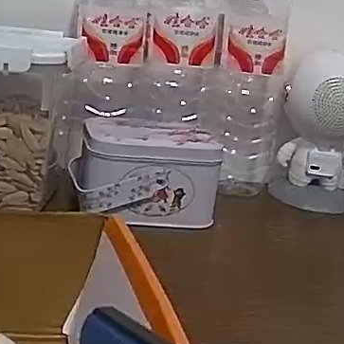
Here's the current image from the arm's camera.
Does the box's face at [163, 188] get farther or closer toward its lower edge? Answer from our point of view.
farther
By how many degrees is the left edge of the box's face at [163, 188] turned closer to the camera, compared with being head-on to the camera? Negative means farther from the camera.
16
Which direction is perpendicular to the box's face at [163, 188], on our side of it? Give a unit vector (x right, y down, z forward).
[0.27, 0.21, -0.94]
